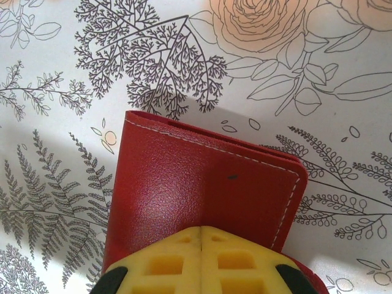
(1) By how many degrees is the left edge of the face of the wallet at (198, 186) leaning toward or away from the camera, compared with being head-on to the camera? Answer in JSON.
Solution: {"direction": "away", "degrees": 17}
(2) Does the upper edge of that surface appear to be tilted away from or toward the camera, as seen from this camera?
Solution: toward
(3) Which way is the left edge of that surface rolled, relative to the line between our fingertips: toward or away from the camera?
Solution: away
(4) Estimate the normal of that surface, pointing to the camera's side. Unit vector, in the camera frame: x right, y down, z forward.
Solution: (-0.29, 0.17, -0.94)
